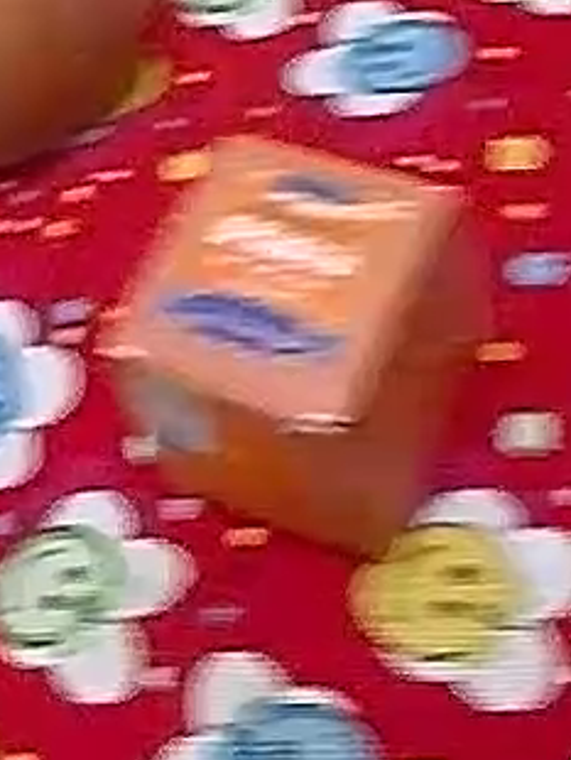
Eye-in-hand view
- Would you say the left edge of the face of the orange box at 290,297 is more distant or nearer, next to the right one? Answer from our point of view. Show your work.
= Normal (right, down, forward): (-0.20, -0.54, -0.82)
Result: more distant
